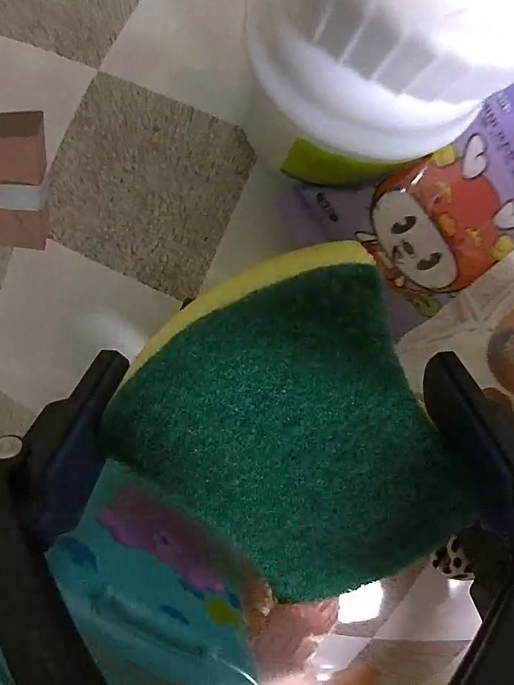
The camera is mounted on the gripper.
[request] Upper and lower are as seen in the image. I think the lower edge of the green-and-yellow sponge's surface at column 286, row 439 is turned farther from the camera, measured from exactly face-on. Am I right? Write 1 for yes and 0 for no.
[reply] 1
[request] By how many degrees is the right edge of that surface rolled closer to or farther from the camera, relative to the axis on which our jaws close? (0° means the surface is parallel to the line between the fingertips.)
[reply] 3 degrees farther from the camera.
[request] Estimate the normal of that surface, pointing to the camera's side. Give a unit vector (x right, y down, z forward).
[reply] x=0.03, y=0.29, z=-0.96
